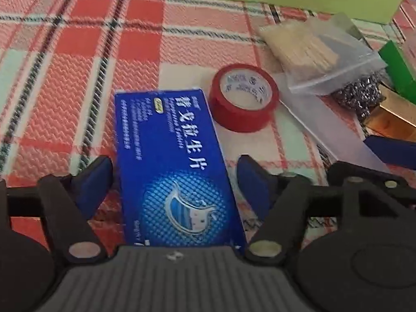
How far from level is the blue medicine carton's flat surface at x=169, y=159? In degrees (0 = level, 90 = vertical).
7°.

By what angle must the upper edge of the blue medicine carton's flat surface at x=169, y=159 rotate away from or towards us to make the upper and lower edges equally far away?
Turn it 31° towards us.

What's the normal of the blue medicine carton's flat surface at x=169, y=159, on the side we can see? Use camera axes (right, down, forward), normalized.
x=0.09, y=-0.52, z=-0.85

